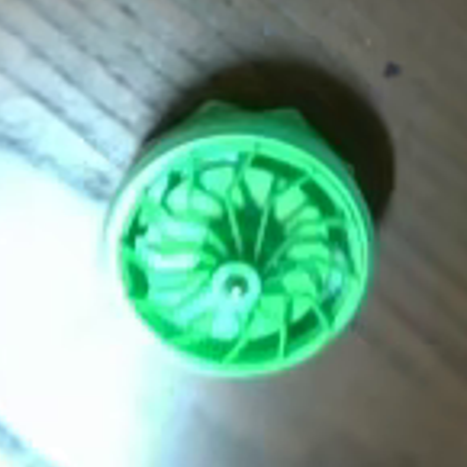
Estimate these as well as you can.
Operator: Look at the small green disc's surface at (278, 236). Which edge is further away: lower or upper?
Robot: the lower edge
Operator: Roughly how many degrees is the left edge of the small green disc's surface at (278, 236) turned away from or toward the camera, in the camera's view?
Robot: 3 deg toward the camera
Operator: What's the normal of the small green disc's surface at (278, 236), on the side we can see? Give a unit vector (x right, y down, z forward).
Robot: (0.01, 0.36, -0.93)
